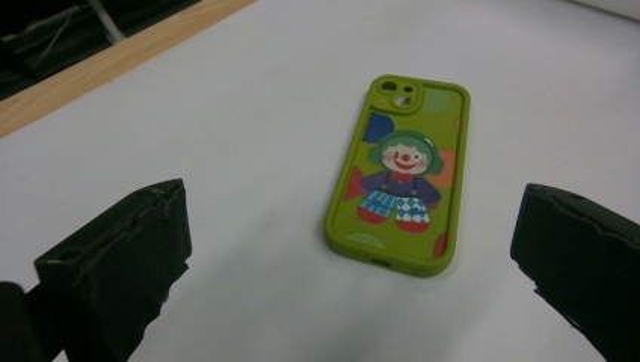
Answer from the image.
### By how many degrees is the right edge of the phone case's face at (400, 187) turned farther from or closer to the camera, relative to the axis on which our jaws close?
5° closer

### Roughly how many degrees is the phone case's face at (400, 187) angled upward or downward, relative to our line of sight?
32° up

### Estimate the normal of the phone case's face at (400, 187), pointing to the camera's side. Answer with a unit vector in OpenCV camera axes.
x=-0.09, y=-0.55, z=-0.83

